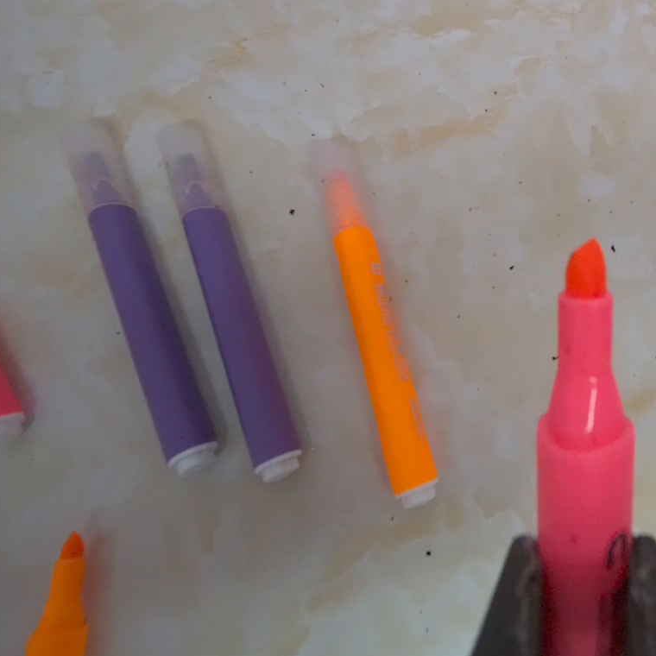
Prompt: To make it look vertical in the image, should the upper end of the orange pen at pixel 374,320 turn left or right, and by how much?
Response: turn it 14 degrees right

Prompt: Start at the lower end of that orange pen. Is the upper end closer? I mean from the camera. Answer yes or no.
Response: no

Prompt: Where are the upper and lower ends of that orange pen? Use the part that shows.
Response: 328,139 and 420,503

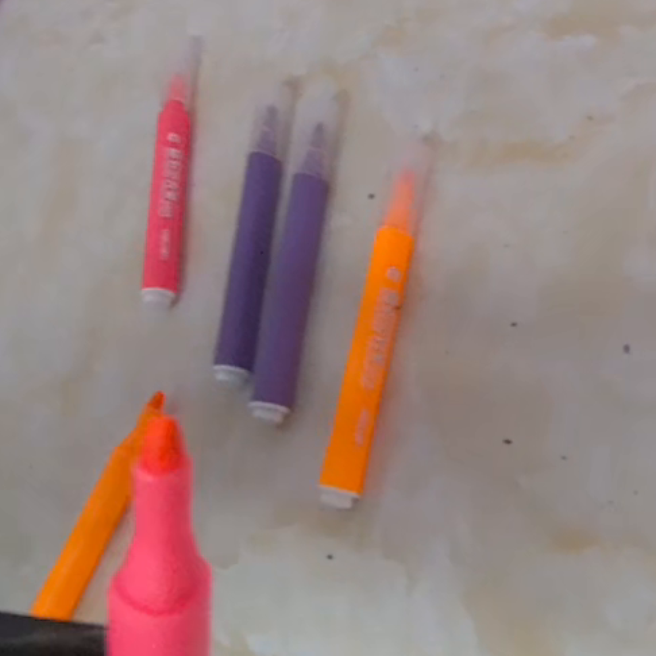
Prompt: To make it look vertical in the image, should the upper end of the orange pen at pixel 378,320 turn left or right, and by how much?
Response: turn it 13 degrees left

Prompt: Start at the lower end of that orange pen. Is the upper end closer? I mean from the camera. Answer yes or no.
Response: no

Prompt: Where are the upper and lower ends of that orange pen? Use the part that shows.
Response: 419,137 and 335,507

